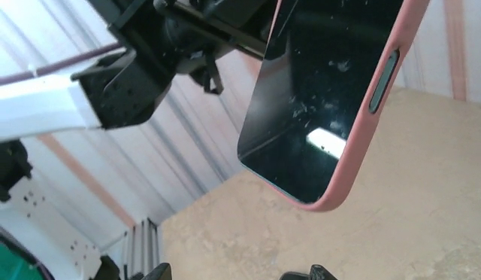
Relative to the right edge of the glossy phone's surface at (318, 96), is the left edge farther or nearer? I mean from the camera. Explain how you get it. Normal (right, down, forward): x=-0.83, y=-0.17, z=-0.54
Result: Farther
